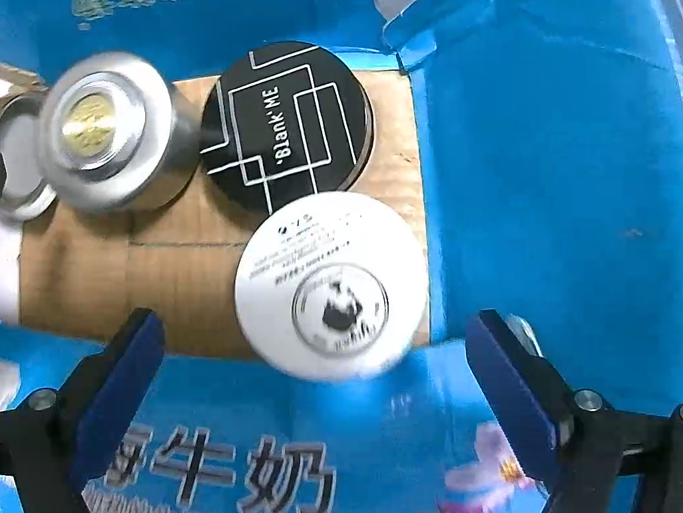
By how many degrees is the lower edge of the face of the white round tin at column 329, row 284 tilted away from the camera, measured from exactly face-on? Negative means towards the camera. 7
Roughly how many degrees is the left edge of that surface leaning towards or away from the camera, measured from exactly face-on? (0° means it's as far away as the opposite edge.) 8° away from the camera
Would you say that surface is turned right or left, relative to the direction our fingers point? left
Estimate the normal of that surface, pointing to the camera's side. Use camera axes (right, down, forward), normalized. x=-0.10, y=0.05, z=-0.99
